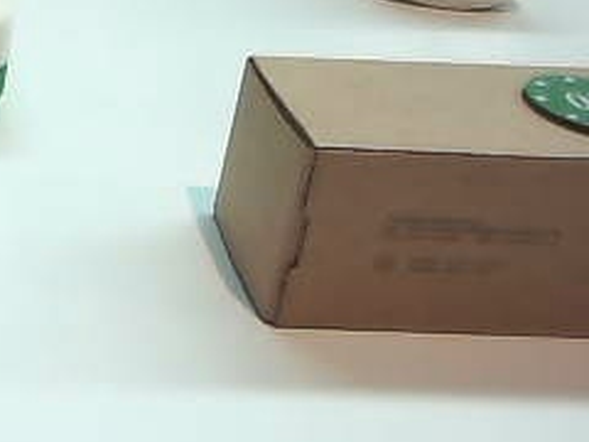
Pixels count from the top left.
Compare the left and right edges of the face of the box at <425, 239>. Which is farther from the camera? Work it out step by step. Normal (right, down, forward): x=0.31, y=0.54, z=-0.79
Result: Right
